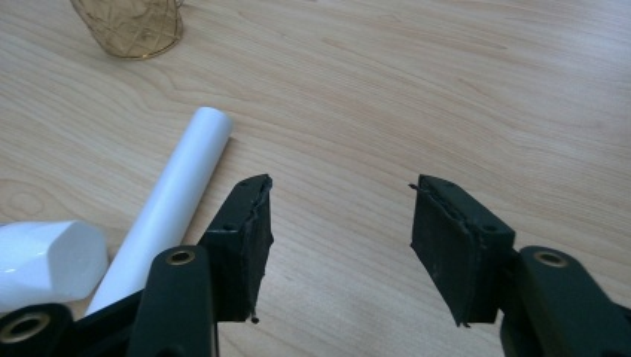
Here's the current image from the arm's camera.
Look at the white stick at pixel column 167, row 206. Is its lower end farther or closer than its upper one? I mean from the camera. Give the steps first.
Ends: lower column 103, row 319; upper column 220, row 112
Axis, upper to lower (right, down, forward): (-0.26, 0.82, -0.51)
Result: closer
